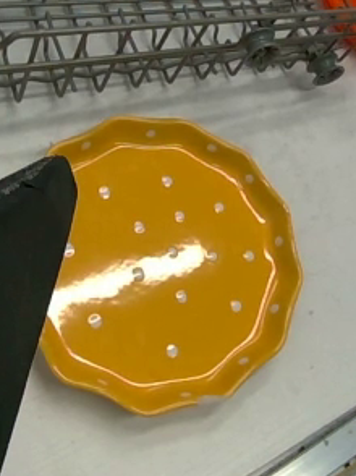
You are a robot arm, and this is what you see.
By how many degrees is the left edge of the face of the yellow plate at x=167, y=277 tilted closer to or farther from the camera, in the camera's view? 17° closer
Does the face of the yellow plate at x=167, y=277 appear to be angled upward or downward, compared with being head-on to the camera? Up
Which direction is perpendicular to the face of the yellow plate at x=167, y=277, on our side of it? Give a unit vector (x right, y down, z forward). x=0.30, y=-0.31, z=-0.90
